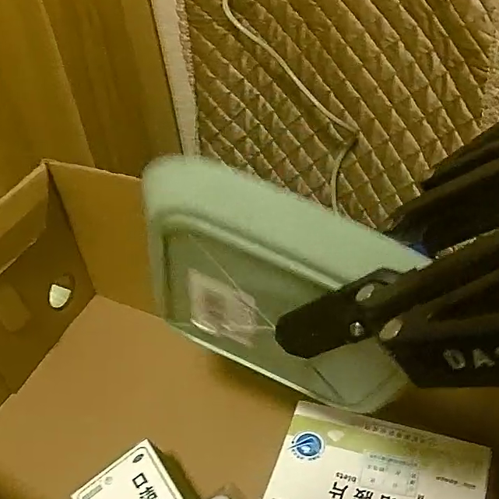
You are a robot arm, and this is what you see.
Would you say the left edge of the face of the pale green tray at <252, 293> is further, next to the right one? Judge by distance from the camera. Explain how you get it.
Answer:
Normal (right, down, forward): (-0.41, 0.71, -0.57)
Result: Yes
